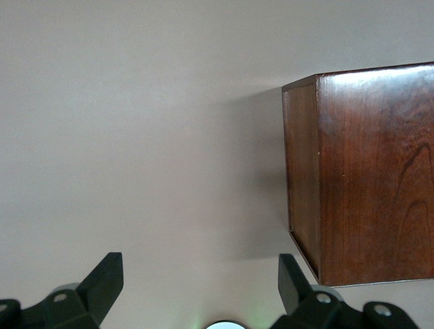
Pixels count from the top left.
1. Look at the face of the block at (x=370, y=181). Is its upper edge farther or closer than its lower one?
Closer.
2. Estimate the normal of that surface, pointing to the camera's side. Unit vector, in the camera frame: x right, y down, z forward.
[-0.01, 0.19, -0.98]
